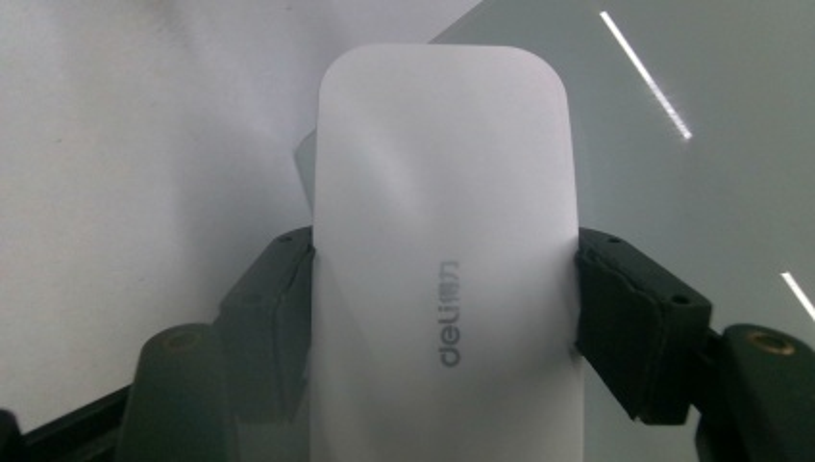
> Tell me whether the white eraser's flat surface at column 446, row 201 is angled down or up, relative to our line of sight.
up
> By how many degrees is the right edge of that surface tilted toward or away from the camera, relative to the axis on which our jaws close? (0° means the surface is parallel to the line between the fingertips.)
away by 1°
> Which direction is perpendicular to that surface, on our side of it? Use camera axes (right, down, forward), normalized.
[0.03, -0.22, -0.98]
